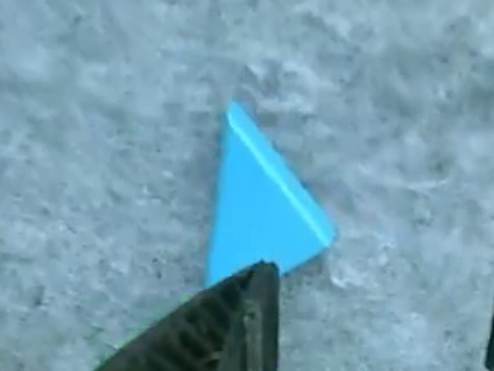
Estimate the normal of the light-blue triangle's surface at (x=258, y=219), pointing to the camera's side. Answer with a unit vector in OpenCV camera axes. (-0.30, 0.33, -0.89)
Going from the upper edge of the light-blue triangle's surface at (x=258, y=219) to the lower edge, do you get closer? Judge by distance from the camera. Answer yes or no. No
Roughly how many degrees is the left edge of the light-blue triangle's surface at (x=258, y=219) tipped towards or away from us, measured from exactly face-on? Away by 18 degrees
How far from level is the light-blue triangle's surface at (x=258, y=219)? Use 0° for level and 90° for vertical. 7 degrees
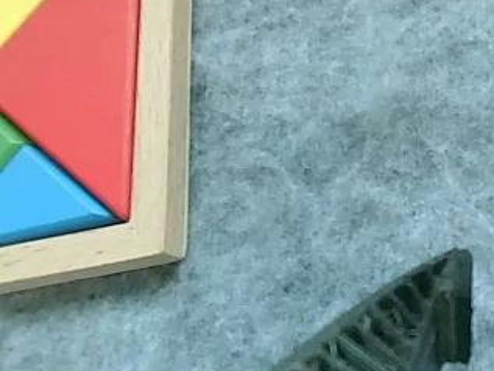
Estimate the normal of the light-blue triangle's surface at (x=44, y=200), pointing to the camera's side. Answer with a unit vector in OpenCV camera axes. (-0.49, -0.26, -0.83)
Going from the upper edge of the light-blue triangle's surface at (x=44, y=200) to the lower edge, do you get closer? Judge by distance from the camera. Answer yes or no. Yes
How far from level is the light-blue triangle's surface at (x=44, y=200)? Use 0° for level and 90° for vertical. 1 degree
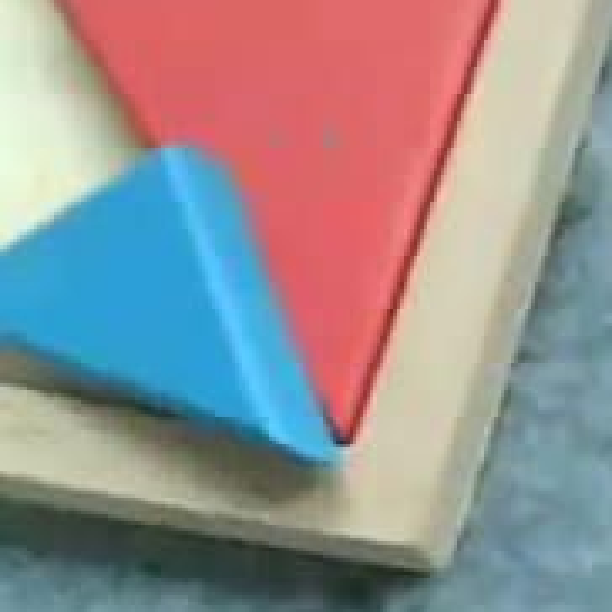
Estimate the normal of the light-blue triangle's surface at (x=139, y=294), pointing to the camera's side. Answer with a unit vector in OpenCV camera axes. (-0.60, -0.23, -0.76)
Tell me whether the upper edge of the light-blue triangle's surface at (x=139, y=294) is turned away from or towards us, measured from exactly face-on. Away
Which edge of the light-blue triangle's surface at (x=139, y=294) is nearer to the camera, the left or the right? Right
